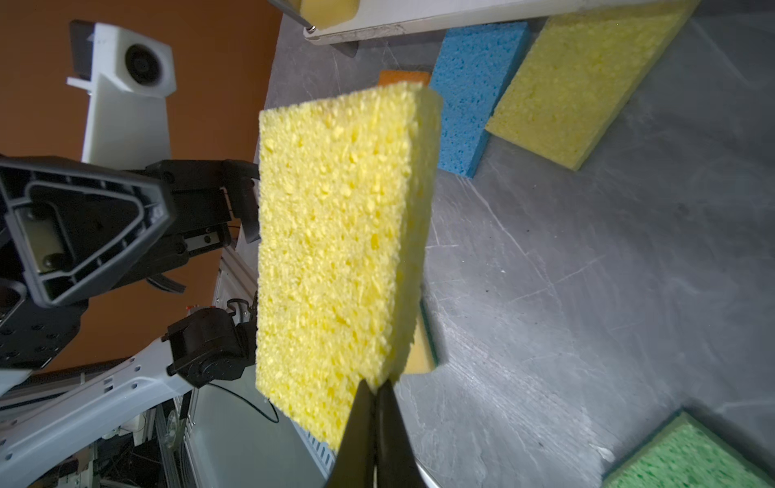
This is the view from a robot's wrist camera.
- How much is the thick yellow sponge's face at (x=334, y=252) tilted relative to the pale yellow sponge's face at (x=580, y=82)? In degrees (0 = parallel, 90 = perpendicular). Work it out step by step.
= Normal (right, down, forward): [-0.54, 0.12, -0.84]
Other normal: [-0.63, -0.05, -0.77]
Result: 12°.
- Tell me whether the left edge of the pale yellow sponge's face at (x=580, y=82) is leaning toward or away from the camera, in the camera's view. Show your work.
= Normal (right, down, forward): [-0.63, -0.05, -0.77]
Result: Away.
